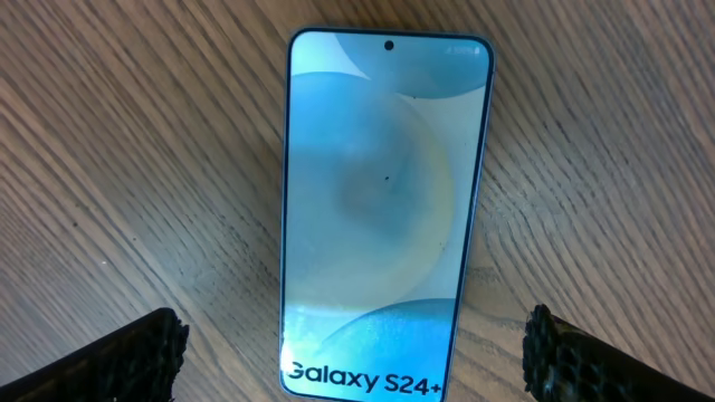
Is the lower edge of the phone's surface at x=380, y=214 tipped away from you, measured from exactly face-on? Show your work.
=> Normal (right, down, forward): (-0.09, 0.22, -0.97)
Result: Yes
